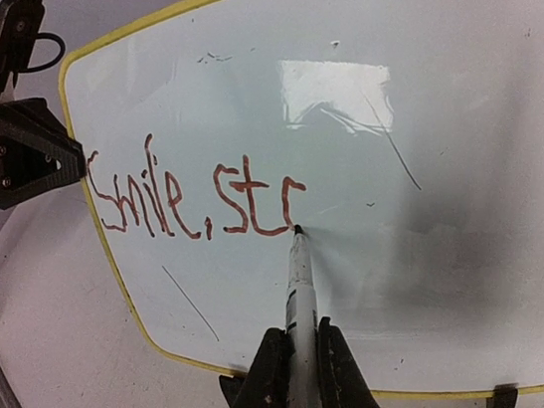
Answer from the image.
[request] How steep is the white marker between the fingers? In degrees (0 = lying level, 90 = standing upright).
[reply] 34 degrees
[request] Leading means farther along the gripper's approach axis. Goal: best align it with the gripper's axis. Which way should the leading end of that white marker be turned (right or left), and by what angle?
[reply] turn it 1 degree right
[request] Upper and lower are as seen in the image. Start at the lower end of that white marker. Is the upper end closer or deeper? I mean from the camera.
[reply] deeper
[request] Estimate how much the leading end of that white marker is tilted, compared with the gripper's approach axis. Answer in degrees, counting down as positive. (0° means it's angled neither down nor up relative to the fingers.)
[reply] 12
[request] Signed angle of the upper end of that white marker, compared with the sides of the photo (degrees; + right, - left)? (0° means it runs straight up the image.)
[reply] -2
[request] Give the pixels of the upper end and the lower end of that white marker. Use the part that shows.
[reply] (298, 225) and (305, 407)
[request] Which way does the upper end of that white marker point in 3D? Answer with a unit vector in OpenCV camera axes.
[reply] x=0.06, y=-0.34, z=0.94
